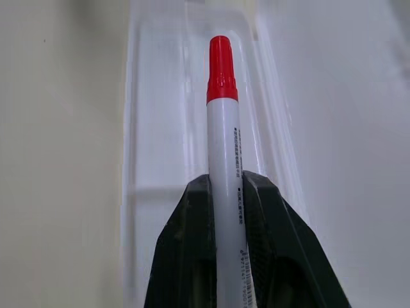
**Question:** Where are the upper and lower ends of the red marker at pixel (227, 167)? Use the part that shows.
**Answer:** (218, 36) and (235, 307)

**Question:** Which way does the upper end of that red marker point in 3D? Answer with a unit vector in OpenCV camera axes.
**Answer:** (-0.03, -0.94, 0.33)

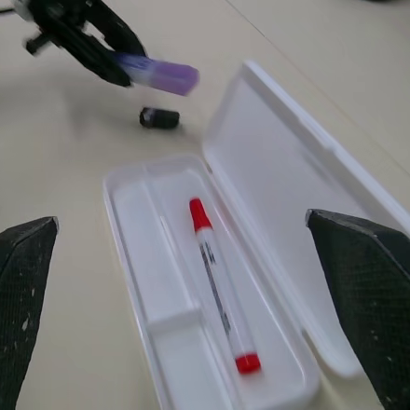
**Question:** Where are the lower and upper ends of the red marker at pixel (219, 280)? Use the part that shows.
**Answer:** (250, 373) and (193, 198)

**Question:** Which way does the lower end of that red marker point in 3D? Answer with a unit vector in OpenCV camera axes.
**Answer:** (0.27, 0.78, -0.57)

